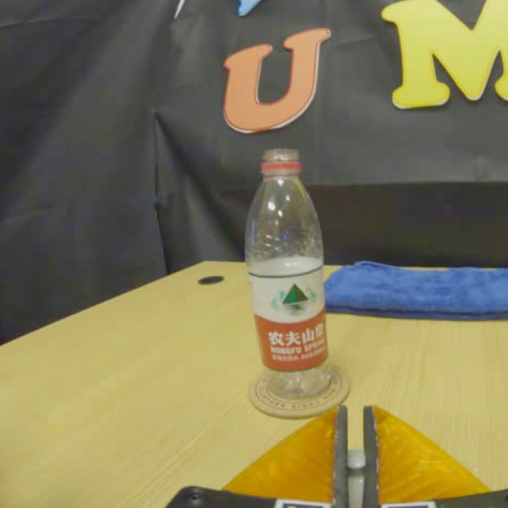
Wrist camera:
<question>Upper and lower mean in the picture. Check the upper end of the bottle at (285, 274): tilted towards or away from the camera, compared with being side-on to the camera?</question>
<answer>Towards</answer>
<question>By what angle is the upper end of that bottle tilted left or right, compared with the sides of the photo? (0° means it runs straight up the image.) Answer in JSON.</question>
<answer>{"direction": "left", "degrees": 4}</answer>
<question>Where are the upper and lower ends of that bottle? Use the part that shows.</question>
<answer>(281, 149) and (298, 399)</answer>
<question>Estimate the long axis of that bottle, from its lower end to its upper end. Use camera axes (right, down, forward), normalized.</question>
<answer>[-0.06, -0.99, -0.08]</answer>
